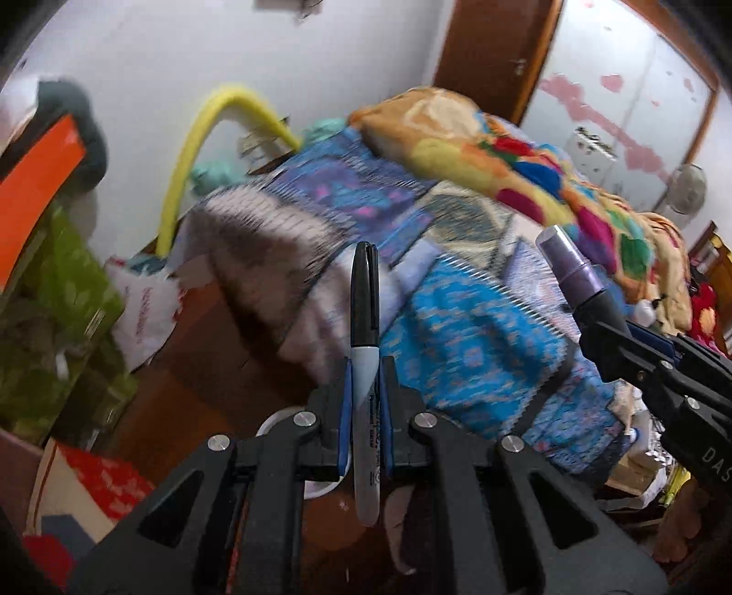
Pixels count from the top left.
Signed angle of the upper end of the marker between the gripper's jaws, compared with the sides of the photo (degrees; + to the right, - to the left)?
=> -1
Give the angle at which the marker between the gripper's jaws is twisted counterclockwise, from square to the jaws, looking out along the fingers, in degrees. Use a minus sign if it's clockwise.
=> 1
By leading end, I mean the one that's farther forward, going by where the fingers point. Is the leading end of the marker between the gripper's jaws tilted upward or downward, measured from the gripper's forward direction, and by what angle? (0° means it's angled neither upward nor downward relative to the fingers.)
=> 59° upward.
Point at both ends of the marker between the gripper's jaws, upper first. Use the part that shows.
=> (363, 241) and (367, 526)
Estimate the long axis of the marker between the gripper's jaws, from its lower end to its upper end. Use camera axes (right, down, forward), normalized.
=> (-0.01, -0.97, 0.26)
